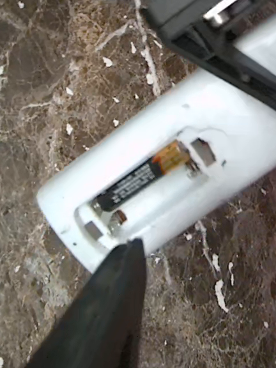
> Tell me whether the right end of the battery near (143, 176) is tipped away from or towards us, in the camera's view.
Towards us
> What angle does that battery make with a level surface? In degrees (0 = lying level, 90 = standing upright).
37°
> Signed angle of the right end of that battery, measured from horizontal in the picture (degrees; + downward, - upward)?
-35
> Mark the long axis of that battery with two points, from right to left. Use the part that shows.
(185, 147) and (98, 207)
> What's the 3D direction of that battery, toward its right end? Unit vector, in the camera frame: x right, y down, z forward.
[0.75, -0.45, -0.48]
